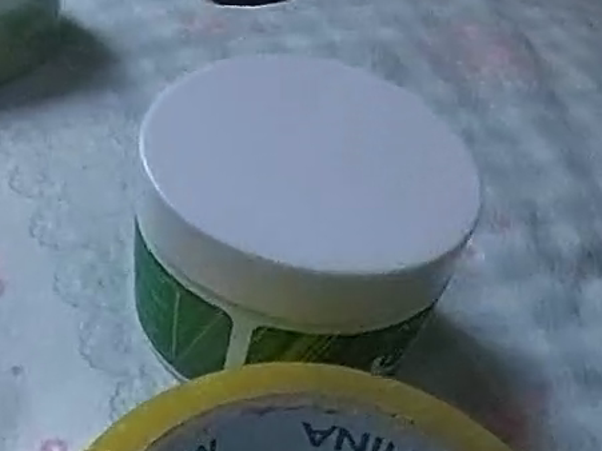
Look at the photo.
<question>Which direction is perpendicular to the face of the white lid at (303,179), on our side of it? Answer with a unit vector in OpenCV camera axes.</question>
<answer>(0.17, -0.67, -0.72)</answer>
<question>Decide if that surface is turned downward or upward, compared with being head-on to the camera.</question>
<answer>Up.</answer>
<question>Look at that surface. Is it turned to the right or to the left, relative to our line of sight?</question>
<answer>Right.</answer>
